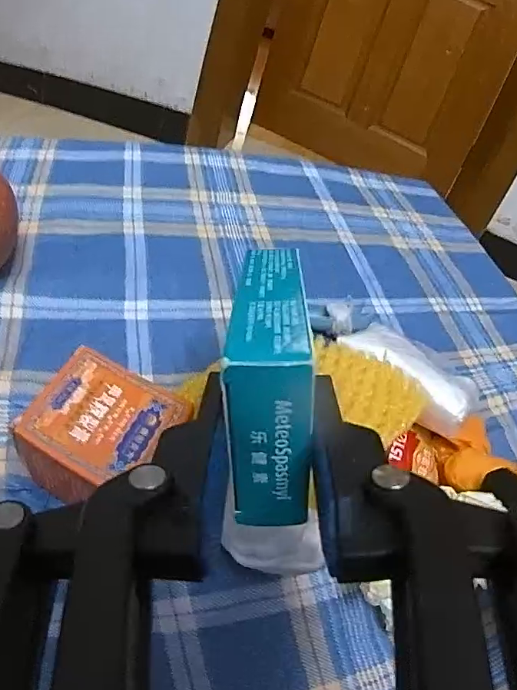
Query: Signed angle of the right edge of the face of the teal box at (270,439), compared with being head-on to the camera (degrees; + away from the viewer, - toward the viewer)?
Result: -1
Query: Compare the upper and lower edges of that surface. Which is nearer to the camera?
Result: The upper edge
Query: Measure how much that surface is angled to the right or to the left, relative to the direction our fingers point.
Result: 1° to the left
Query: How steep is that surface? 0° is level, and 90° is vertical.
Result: 66°
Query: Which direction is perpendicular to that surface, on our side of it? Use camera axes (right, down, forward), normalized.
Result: [-0.03, 0.41, -0.91]
